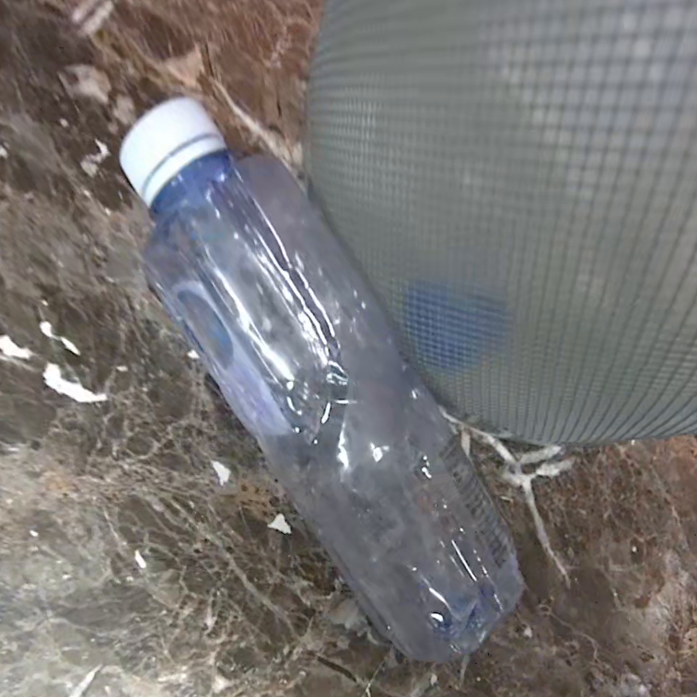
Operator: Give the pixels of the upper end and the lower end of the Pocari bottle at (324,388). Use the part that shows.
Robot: (163,101) and (472,650)
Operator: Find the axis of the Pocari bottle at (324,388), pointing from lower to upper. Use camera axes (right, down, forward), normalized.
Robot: x=-0.52, y=-0.85, z=0.05
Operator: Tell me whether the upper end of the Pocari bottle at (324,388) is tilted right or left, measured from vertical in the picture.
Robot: Left.
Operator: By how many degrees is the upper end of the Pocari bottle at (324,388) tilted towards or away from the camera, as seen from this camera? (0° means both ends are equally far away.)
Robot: 1° away from the camera.
